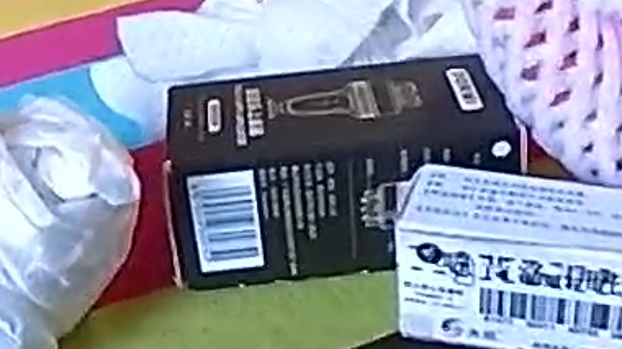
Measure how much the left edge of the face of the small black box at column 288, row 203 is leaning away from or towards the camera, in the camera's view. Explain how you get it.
Normal (right, down, forward): [0.11, 0.53, -0.84]
Result: Towards by 6 degrees
